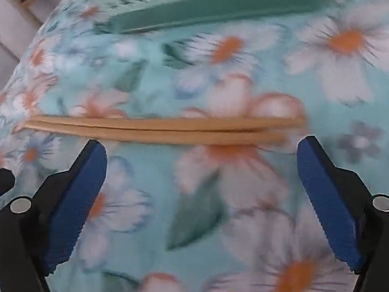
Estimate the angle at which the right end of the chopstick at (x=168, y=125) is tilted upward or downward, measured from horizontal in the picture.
1° down

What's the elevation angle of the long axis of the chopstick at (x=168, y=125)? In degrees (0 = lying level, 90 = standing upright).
1°

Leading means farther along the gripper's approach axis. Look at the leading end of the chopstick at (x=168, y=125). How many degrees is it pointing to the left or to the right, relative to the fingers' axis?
62° left

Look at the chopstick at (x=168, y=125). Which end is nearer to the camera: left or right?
Right

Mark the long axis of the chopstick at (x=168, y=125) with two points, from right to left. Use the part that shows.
(x=305, y=122) and (x=31, y=118)

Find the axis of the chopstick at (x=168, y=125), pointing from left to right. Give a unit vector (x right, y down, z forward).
[0.85, 0.04, -0.53]

